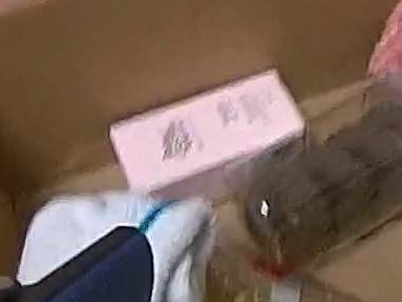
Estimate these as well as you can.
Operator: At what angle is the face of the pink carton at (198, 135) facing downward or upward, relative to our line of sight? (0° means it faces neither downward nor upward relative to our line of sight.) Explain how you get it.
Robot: Normal (right, down, forward): [-0.13, -0.57, -0.81]
Result: 36° up.
